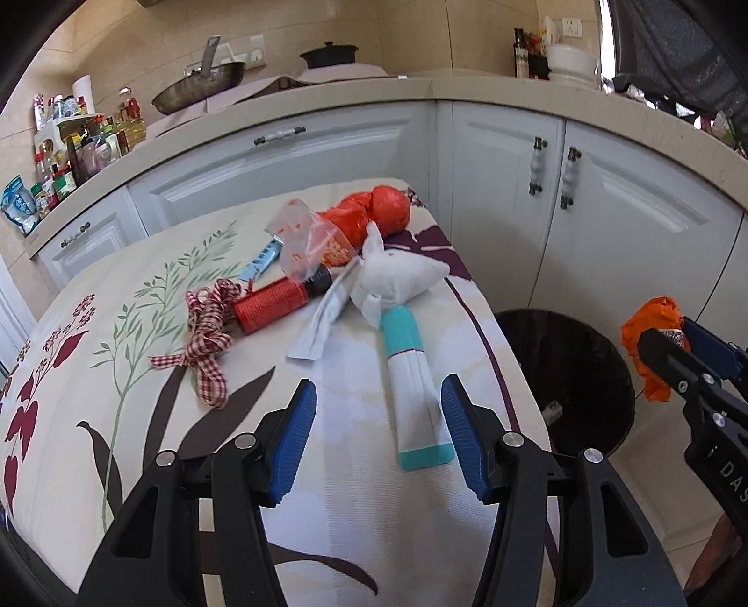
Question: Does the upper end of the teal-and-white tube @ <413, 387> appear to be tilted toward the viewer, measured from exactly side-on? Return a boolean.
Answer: False

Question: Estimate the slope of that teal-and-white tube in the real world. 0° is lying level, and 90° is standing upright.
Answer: 5°

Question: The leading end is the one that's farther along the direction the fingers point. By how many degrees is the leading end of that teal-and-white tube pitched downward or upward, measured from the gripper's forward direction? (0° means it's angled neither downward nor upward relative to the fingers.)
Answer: Up by 33°

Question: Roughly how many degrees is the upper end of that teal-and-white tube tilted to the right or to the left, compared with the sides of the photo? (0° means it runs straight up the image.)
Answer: Left by 11°

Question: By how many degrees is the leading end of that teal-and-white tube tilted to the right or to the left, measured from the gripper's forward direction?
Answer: Left by 7°

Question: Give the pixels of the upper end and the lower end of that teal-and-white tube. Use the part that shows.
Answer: <396, 306> and <428, 467>

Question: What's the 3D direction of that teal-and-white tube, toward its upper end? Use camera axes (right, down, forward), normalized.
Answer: [-0.10, -0.72, 0.69]

